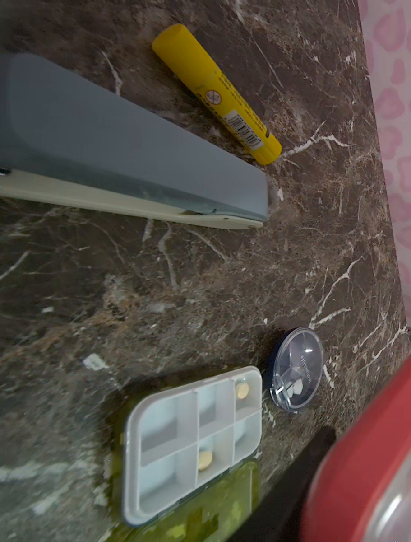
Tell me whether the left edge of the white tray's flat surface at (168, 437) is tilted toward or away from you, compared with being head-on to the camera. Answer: Toward me
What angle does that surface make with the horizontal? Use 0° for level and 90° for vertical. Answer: 2 deg
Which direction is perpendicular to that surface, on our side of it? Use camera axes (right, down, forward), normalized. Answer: (0.61, -0.02, -0.79)
